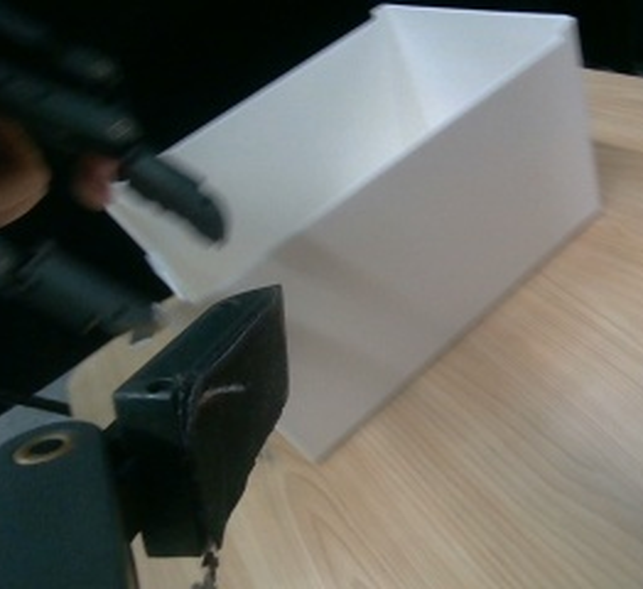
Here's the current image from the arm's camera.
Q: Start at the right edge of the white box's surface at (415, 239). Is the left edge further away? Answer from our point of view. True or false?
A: False.
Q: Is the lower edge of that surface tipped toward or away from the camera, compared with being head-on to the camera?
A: Away.
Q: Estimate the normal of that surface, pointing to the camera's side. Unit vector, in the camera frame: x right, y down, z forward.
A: [0.44, 0.42, -0.79]
